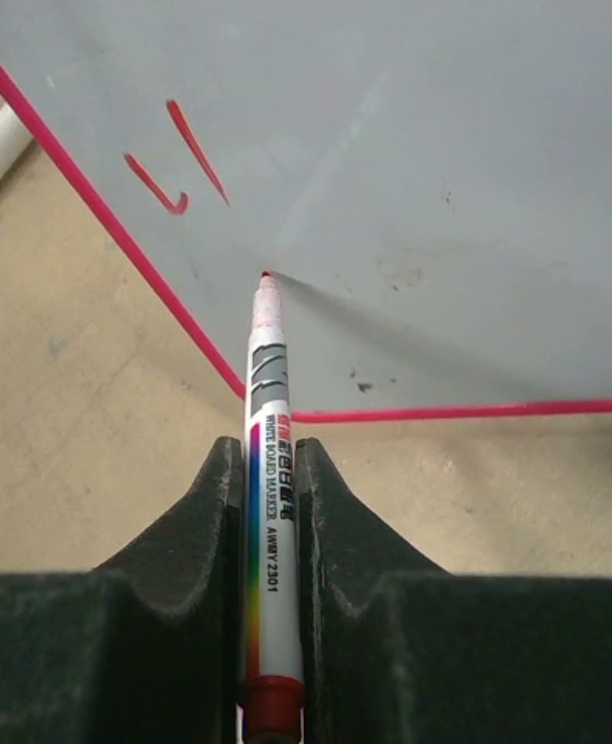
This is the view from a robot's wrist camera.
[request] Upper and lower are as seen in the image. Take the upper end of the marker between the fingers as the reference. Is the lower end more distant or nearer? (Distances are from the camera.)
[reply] nearer
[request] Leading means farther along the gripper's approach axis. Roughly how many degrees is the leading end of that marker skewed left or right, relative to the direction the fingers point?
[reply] 1 degree left
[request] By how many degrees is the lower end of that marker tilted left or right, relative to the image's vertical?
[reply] 1 degree right
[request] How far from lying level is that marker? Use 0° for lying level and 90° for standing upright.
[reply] 31 degrees
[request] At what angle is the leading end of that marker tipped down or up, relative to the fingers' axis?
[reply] 12 degrees down
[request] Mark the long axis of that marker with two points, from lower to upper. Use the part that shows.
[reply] (274, 742) and (266, 273)
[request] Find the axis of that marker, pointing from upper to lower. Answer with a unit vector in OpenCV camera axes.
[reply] x=0.06, y=0.55, z=-0.83
